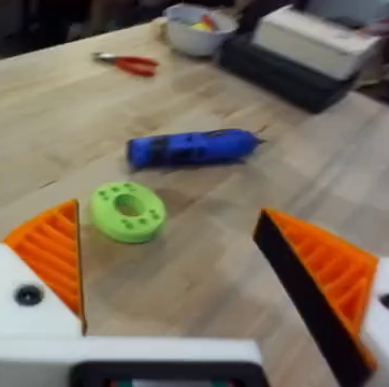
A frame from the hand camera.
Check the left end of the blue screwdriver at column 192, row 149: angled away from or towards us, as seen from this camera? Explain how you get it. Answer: Ends: left column 127, row 154; right column 263, row 142
Axis, right to left (right, down, forward): (-0.88, 0.10, -0.47)
Result: Towards.
